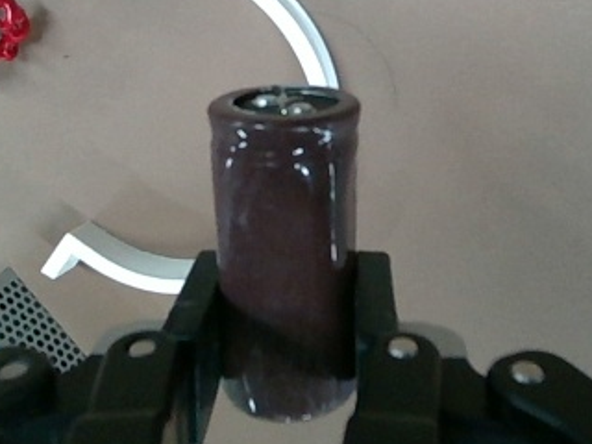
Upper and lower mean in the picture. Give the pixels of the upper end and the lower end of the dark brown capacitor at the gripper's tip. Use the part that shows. [279, 88] and [293, 420]
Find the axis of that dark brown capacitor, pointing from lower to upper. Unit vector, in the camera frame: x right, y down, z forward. (-0.04, -0.92, -0.38)
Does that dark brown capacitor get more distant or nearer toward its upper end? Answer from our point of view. Nearer.
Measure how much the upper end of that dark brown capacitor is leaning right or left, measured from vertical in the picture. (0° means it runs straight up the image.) Left by 2°.
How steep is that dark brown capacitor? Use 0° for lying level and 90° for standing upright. 0°.
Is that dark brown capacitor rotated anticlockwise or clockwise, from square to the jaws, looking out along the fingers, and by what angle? 0°.
